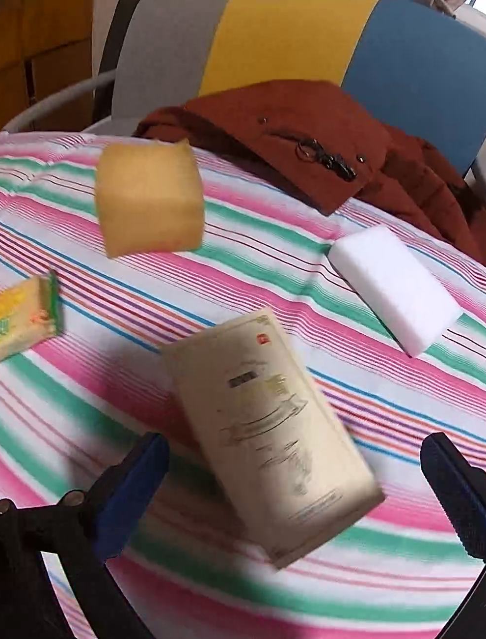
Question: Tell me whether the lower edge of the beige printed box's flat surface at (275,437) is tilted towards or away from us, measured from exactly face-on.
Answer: towards us

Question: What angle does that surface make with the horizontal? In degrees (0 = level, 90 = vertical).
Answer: 2°

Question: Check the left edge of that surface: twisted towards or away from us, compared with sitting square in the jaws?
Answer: towards us

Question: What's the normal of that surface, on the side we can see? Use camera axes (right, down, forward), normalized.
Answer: [0.05, -0.51, -0.86]

